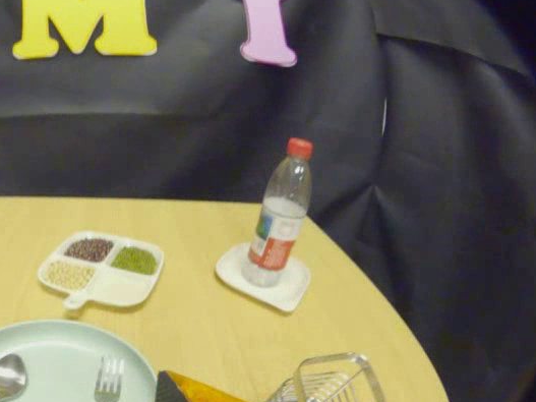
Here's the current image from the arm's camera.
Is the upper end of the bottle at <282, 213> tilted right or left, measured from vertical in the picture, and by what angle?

17° right

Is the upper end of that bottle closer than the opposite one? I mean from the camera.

yes

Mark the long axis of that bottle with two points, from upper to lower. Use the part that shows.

<300, 138> and <256, 285>

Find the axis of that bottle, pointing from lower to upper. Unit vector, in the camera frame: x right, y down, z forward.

[0.26, -0.95, -0.18]

